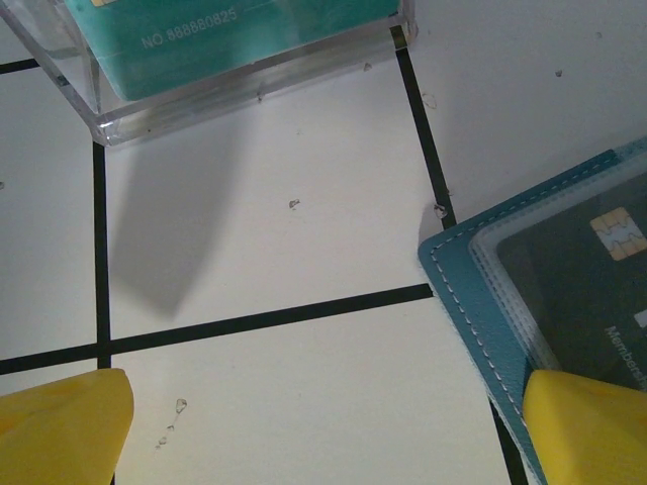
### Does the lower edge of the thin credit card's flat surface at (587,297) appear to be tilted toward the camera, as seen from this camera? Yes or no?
yes

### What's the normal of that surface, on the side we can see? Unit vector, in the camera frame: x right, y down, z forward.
(-0.11, -0.25, -0.96)

